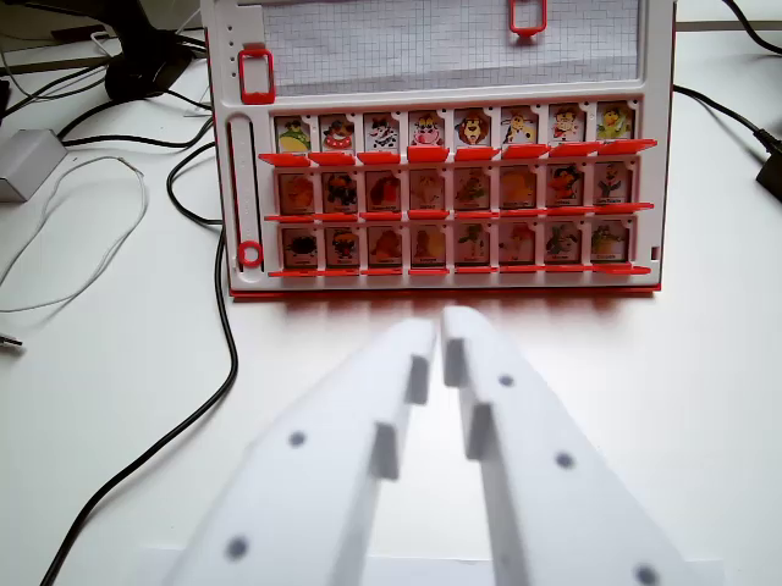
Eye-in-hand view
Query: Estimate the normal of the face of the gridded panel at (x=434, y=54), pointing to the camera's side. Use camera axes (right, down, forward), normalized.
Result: (-0.07, 0.25, -0.97)
